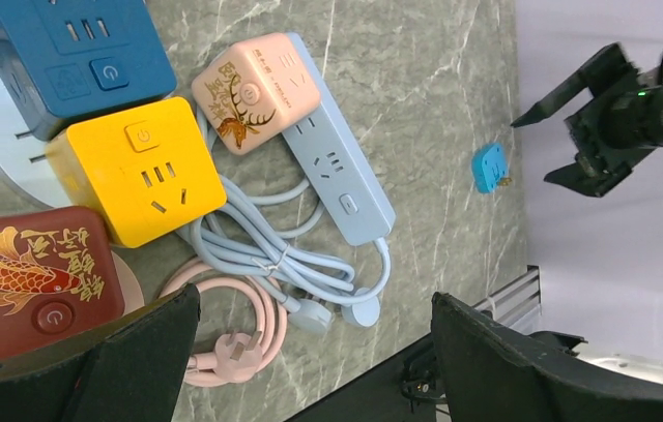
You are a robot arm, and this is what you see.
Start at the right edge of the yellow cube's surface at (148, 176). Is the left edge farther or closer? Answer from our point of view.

closer

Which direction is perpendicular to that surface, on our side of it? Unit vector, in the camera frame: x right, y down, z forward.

x=0.66, y=0.00, z=-0.75

